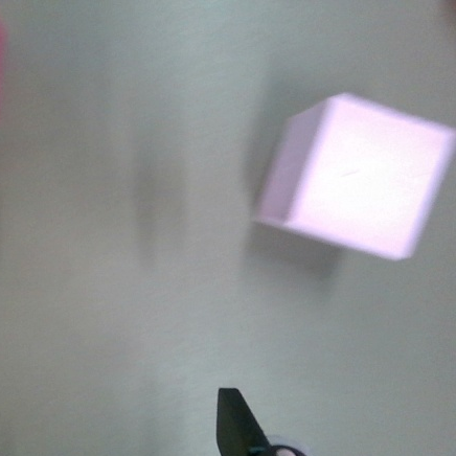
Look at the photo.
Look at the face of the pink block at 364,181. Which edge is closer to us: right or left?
left
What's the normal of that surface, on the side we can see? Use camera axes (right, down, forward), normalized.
[0.22, 0.06, -0.97]
